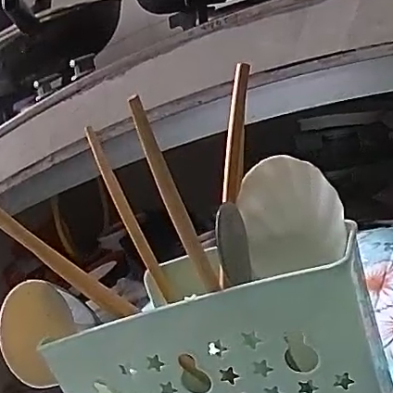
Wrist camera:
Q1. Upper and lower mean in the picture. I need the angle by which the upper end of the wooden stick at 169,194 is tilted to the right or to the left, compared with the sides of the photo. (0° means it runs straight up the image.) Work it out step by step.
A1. Ends: upper 132,96; lower 213,290
Result: 23° left.

